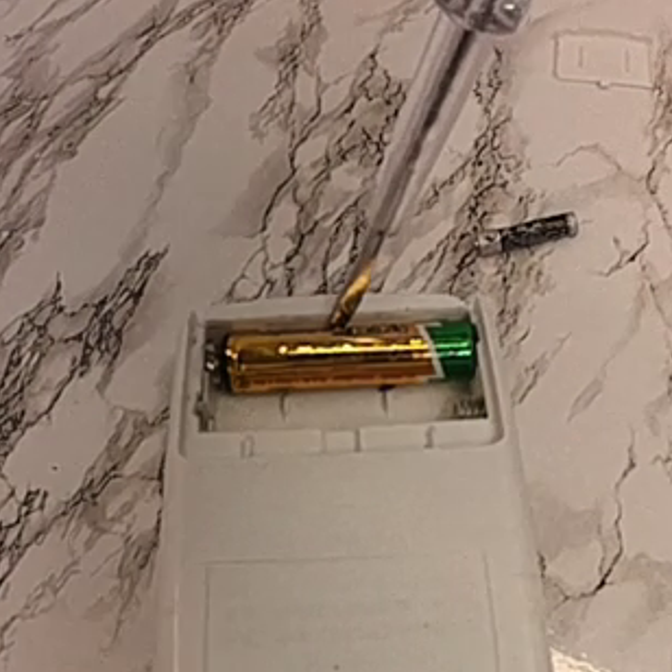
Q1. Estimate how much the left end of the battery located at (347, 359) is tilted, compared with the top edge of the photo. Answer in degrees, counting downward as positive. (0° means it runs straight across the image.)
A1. 3

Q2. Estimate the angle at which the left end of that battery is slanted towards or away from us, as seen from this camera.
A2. Away by 1°

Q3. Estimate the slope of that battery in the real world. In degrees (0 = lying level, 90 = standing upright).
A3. 8°

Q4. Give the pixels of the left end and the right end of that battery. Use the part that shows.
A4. (217, 366) and (478, 352)

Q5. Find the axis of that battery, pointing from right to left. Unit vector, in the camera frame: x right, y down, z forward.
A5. [-1.00, 0.06, 0.04]

